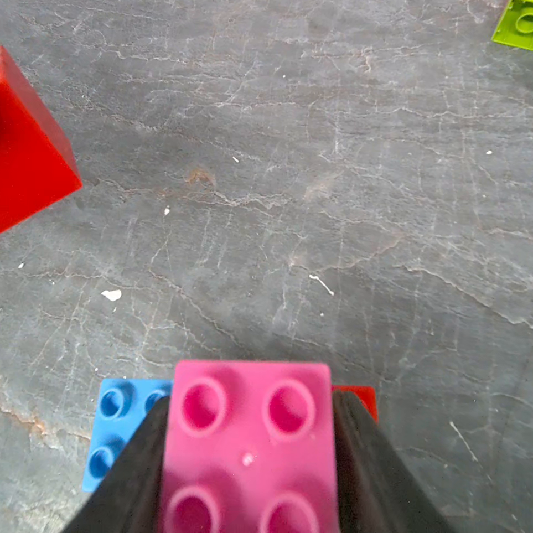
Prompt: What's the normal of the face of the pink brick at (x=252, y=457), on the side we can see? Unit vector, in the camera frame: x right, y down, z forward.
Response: [-0.05, -0.34, -0.94]

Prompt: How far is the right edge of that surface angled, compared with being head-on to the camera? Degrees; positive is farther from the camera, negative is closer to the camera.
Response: -5

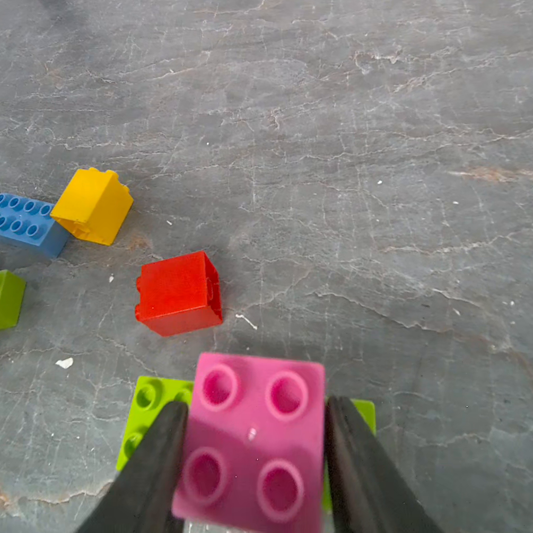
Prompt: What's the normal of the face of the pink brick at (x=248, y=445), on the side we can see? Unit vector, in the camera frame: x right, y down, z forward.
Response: [-0.17, -0.32, -0.93]

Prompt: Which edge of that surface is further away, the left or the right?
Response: left

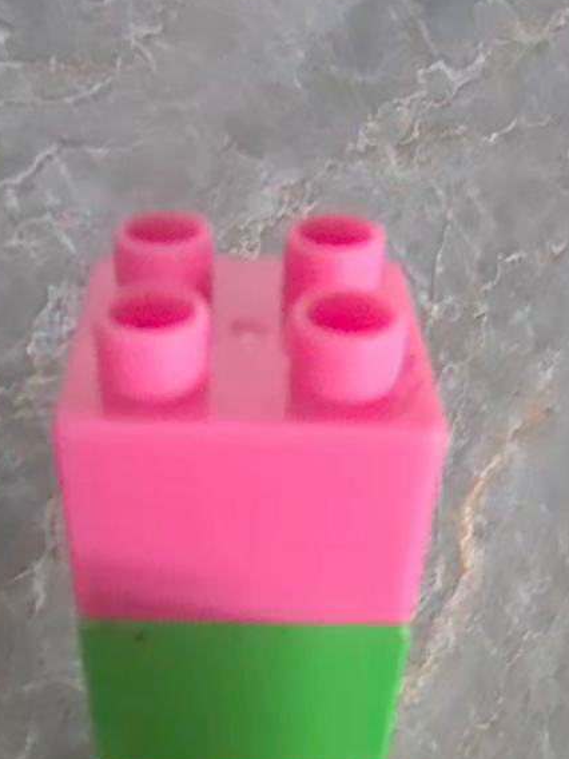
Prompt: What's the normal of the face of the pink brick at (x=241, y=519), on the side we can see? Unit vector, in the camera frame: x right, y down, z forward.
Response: [0.02, 0.48, -0.88]

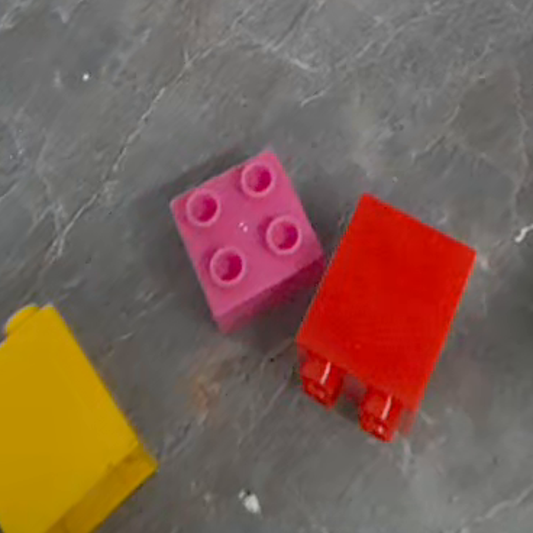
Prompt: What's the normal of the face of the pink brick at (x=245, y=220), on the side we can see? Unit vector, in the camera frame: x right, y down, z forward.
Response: [-0.08, -0.29, -0.95]

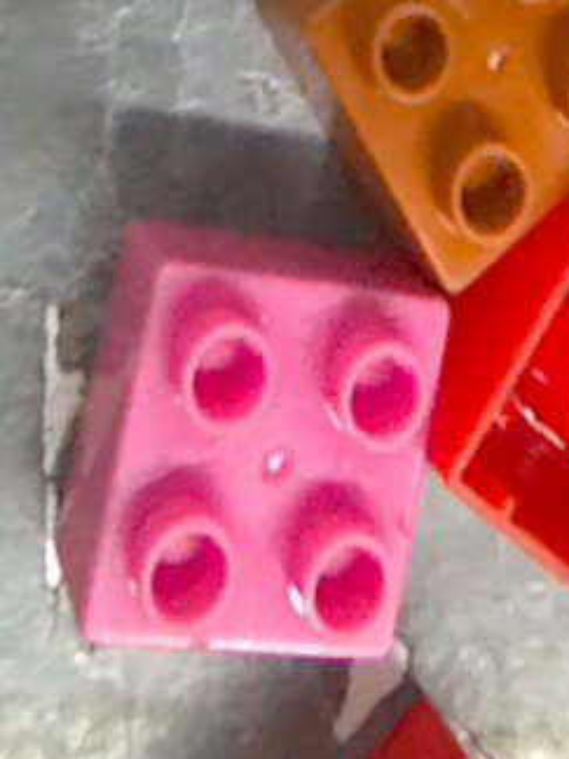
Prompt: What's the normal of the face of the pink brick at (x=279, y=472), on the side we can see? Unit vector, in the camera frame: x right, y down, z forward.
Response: [0.28, 0.23, -0.93]

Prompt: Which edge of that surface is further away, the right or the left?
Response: right

